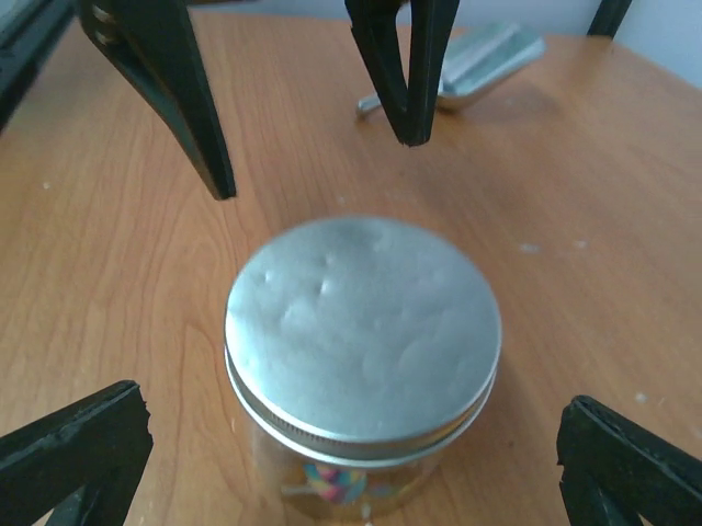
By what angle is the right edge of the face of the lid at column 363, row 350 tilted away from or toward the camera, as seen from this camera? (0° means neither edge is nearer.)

Away by 6 degrees

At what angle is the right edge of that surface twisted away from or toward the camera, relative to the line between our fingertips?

Away by 4 degrees

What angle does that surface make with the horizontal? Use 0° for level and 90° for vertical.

3 degrees

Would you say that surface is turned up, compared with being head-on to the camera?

Yes

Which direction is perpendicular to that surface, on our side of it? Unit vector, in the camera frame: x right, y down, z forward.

(0.07, -0.68, -0.73)

